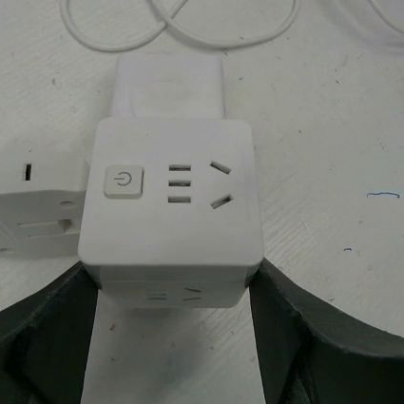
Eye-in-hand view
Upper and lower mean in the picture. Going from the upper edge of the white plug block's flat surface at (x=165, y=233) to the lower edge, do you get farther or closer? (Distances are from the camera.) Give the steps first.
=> Normal (right, down, forward): (0.07, -0.45, -0.89)
Result: Closer.
